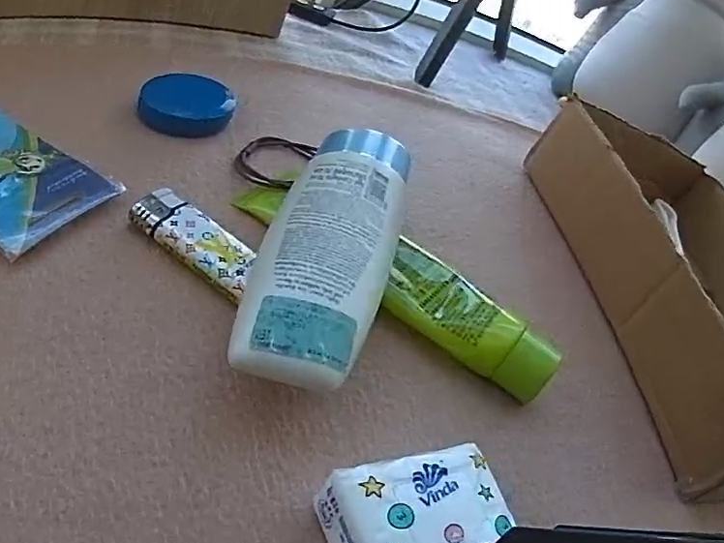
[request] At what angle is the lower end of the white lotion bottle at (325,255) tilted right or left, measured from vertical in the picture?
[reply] 19° left.
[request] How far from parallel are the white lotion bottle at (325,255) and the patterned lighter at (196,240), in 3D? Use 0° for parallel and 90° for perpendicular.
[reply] 64°.
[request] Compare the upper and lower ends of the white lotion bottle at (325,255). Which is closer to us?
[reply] Lower.
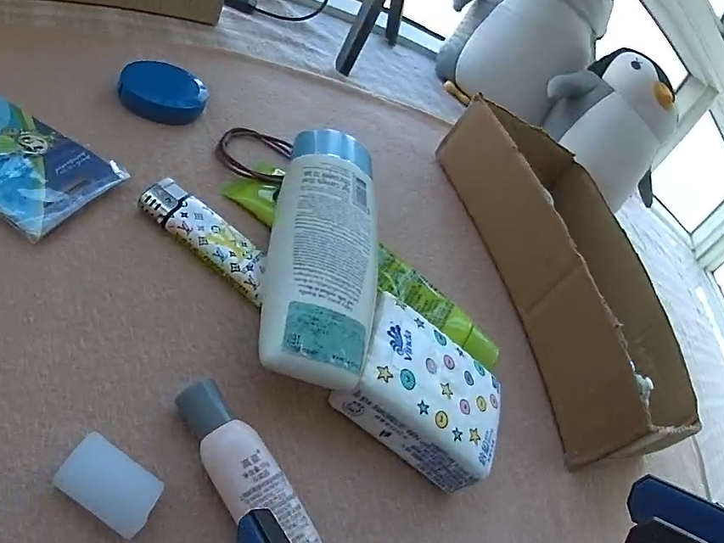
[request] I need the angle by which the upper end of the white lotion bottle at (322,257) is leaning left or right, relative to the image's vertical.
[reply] 5° right.
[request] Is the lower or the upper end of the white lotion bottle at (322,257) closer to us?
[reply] Lower.
